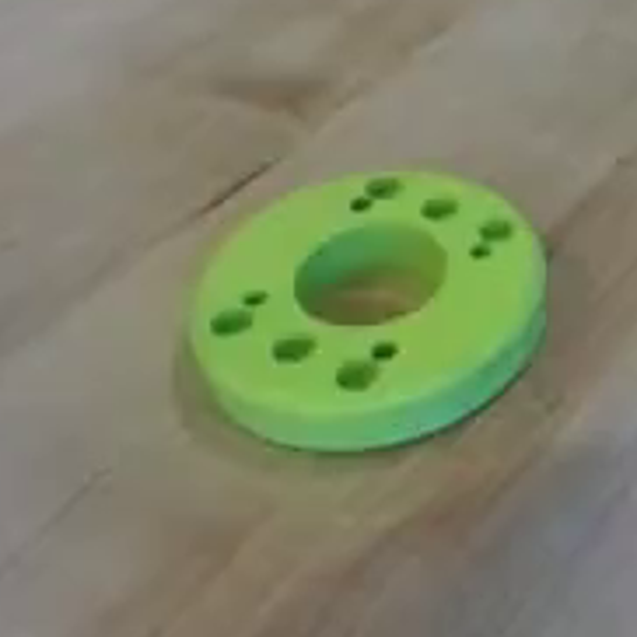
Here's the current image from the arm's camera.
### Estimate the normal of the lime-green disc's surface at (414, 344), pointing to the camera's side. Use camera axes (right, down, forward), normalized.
[-0.17, -0.66, -0.73]

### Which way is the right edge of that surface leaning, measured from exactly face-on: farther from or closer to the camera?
Closer.

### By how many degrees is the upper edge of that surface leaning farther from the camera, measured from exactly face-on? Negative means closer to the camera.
41

